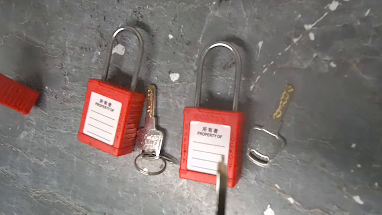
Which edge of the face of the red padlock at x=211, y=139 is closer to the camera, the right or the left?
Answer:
right
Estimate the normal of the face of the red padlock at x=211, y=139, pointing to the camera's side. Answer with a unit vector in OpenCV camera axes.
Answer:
x=-0.37, y=0.02, z=-0.93
